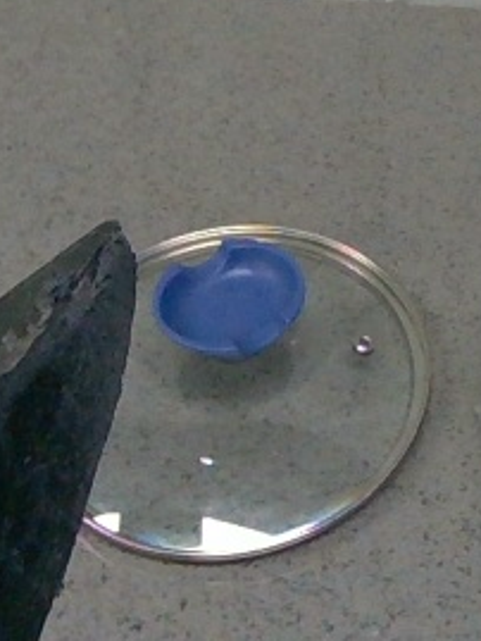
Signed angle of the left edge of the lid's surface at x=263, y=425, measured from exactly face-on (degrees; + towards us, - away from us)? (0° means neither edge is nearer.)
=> -3
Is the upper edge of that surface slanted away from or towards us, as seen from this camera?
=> away
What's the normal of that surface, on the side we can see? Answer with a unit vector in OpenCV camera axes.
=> (-0.06, -0.66, -0.75)
